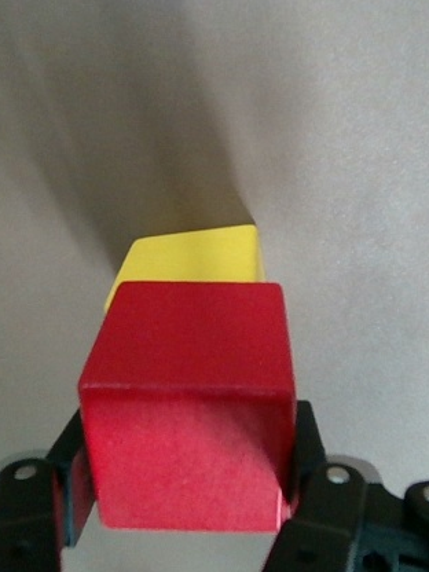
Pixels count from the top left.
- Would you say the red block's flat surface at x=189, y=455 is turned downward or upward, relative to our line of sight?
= downward
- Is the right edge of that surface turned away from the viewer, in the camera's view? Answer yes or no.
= no
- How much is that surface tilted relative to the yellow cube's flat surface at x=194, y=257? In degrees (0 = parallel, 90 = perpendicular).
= 84°
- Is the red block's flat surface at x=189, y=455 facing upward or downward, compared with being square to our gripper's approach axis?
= downward
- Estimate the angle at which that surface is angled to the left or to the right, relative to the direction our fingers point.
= to the left by 3°
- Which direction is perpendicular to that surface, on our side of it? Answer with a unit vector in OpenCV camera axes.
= (-0.07, 0.47, -0.88)
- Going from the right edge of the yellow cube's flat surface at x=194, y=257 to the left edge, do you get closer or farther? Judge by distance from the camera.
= farther
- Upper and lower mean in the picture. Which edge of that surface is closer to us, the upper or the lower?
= the lower edge
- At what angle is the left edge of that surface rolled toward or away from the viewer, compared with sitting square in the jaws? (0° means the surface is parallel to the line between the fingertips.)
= away from the viewer by 7°
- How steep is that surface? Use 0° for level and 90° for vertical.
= 88°
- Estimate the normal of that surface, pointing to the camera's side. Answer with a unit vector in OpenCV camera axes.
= (-0.16, -0.83, -0.54)
